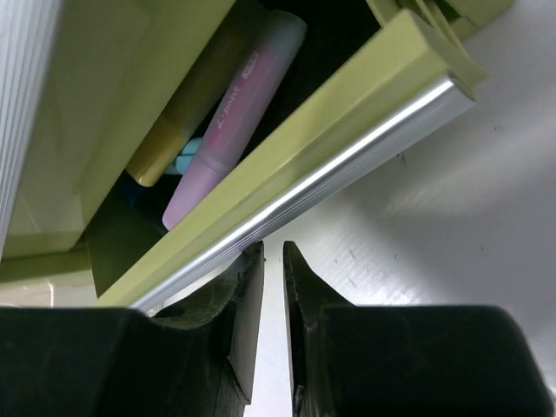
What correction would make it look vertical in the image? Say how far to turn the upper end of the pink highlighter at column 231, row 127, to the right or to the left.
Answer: Turn it to the left by 31 deg.
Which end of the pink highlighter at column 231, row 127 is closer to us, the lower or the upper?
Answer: The upper end.
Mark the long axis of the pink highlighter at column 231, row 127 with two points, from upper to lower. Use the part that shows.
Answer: column 296, row 16 and column 170, row 230
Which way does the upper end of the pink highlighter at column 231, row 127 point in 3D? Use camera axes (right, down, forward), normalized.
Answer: [0.54, -0.80, -0.27]
